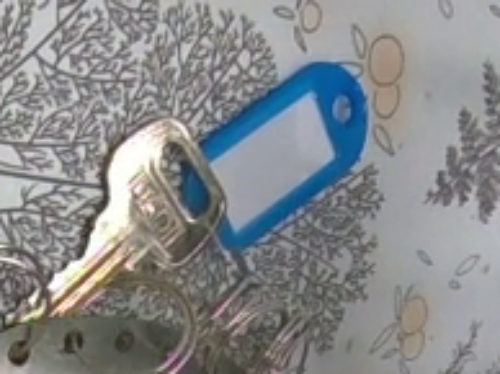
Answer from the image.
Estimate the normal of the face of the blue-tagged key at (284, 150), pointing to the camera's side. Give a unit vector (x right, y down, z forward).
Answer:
(0.62, 0.10, -0.78)
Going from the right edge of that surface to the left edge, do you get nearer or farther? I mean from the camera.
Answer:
nearer
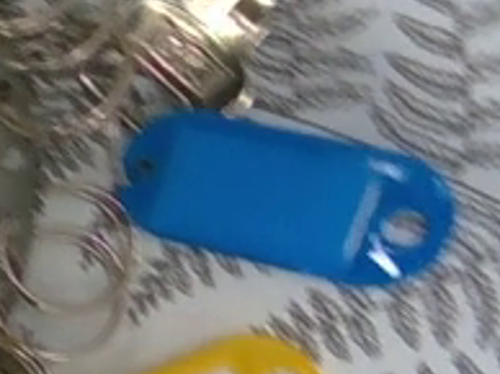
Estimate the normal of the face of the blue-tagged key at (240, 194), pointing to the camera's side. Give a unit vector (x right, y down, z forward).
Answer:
(0.02, 0.09, -1.00)
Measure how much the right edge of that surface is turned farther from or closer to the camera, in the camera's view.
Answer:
1 deg farther
